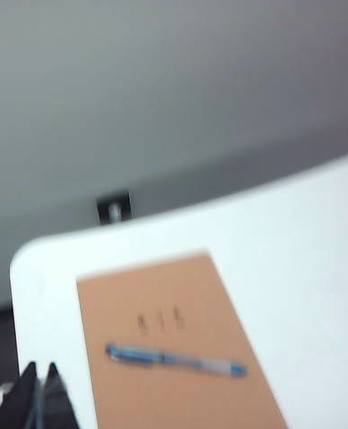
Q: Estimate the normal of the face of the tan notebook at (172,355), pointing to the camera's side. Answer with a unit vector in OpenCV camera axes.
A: [-0.01, -0.69, -0.72]
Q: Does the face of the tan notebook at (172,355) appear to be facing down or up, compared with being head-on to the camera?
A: up
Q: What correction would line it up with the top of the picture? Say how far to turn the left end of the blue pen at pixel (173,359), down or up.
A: turn it 8 deg down
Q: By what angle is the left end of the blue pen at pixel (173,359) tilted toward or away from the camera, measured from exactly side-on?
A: 1 deg away
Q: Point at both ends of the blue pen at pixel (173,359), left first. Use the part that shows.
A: (105,349) and (246,370)
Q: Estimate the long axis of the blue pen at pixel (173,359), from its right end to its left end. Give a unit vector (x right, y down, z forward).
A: [-1.00, -0.05, 0.04]
